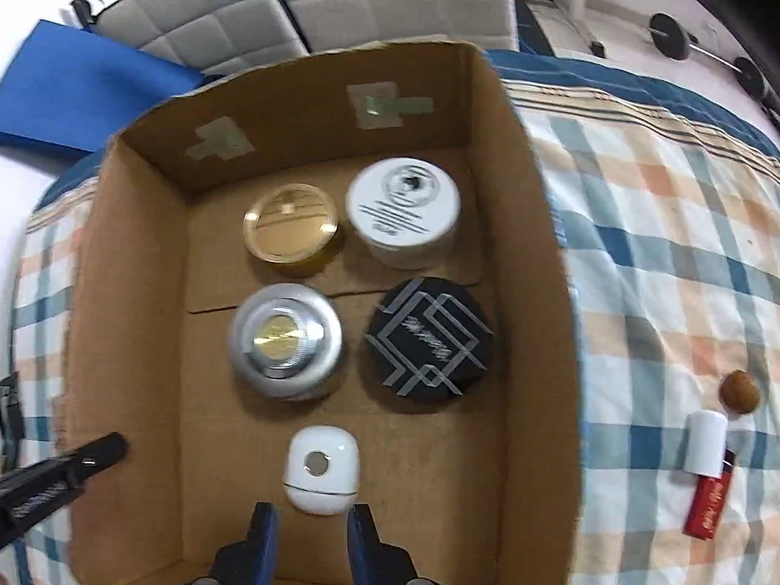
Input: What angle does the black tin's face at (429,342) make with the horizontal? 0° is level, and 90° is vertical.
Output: 6°.
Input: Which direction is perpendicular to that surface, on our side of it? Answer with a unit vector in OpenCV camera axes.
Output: x=-0.21, y=-0.25, z=-0.95
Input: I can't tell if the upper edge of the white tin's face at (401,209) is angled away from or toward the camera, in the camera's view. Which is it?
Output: Away.
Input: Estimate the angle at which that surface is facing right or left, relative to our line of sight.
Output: 9° left.
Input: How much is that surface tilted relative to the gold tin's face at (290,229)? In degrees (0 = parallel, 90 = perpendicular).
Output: 2°.
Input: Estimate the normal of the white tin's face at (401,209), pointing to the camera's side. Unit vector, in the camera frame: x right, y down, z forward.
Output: x=-0.16, y=-0.31, z=-0.94
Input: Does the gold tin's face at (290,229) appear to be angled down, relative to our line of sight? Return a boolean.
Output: False
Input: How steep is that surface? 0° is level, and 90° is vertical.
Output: 0°.
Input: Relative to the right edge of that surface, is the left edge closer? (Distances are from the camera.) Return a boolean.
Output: False
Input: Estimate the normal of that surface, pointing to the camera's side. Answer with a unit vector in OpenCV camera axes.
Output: x=-0.12, y=-0.29, z=-0.95
